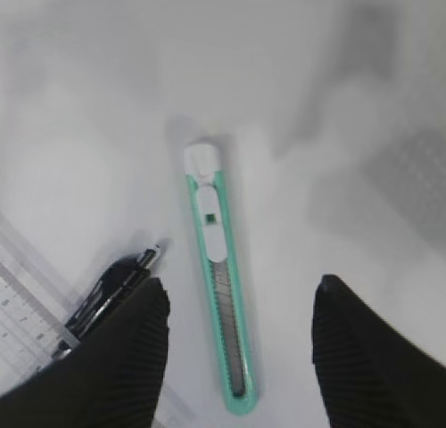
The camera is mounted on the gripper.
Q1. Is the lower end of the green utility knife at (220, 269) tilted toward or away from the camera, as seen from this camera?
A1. Away.

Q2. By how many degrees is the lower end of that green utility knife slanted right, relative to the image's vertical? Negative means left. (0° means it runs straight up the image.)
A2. 10

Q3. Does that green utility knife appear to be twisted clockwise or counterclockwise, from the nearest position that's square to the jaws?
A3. Counterclockwise.

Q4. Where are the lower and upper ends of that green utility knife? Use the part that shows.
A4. (244, 414) and (198, 139)

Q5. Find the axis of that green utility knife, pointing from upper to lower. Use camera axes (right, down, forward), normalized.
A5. x=0.15, y=0.94, z=0.29

